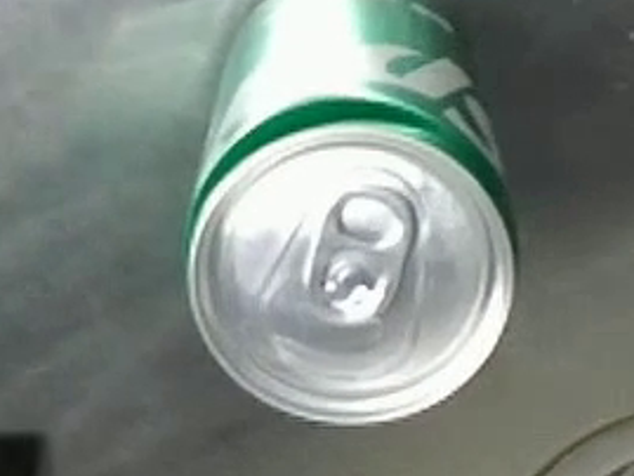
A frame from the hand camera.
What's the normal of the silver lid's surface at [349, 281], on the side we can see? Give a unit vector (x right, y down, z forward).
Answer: [-0.05, 0.32, -0.95]
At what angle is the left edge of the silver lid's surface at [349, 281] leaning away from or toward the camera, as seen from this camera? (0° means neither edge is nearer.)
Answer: 2 degrees away from the camera
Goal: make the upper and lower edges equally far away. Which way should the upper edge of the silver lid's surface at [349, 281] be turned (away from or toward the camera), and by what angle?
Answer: turn it 20 degrees away from the camera
